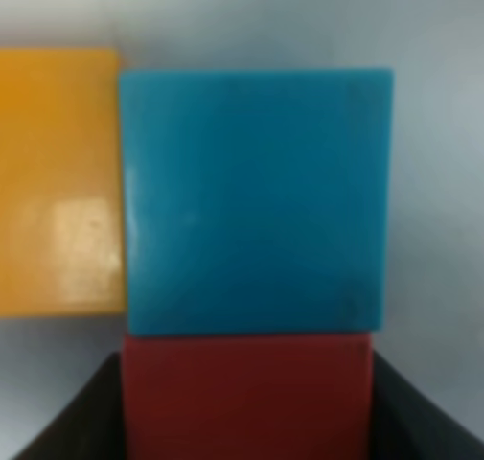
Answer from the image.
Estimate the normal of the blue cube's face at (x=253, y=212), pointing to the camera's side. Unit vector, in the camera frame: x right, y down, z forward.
x=0.07, y=0.18, z=-0.98
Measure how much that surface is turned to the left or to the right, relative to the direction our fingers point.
0°
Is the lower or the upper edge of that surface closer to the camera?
Upper
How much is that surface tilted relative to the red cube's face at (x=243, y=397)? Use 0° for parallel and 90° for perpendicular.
0°
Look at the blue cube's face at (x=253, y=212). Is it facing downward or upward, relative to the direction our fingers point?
Up
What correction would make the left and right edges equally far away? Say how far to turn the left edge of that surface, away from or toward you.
Turn it 5° away from me
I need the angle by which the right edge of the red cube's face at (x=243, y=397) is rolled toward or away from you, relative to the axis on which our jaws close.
0°
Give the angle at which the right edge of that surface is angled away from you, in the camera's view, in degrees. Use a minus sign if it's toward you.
5
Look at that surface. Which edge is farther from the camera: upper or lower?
Lower
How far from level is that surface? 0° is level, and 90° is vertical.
1°
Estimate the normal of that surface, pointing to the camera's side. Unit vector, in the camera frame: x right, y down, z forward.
x=0.08, y=0.18, z=-0.98
